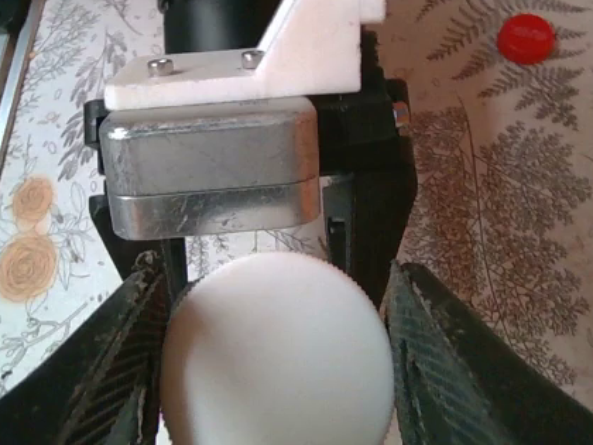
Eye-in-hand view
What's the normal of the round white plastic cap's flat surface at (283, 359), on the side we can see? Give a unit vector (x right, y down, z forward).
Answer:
[0.04, -0.12, -0.99]
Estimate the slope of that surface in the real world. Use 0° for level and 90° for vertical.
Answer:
11°
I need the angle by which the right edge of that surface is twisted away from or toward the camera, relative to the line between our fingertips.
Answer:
0°
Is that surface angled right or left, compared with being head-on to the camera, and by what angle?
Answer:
Right by 1°
